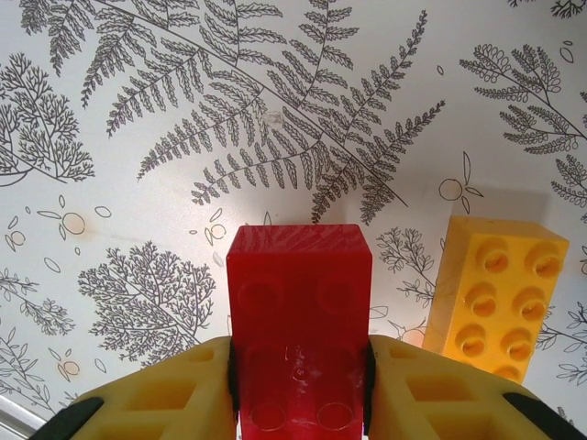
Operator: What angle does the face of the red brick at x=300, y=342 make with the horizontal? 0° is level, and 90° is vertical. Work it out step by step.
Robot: Normal (right, down, forward): (-0.01, 0.21, -0.98)
Up: (-0.06, 0.31, -0.95)
Result: 6 deg
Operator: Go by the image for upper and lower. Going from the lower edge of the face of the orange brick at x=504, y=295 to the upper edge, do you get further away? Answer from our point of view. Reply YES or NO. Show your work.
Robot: Normal (right, down, forward): (-0.08, 0.28, -0.96)
Result: NO
